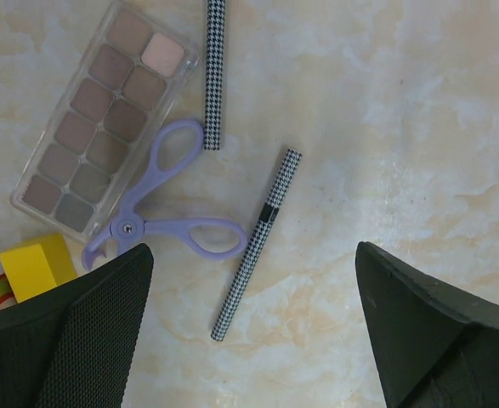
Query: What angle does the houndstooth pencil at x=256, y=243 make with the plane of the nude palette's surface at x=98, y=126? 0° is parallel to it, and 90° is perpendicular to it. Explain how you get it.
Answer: Ends: upper x=295, y=150; lower x=215, y=340
Axis, lower to upper (right, down, forward): [0.37, -0.91, -0.17]
Other normal: [0.01, 0.17, -0.99]
Result: 1 degree
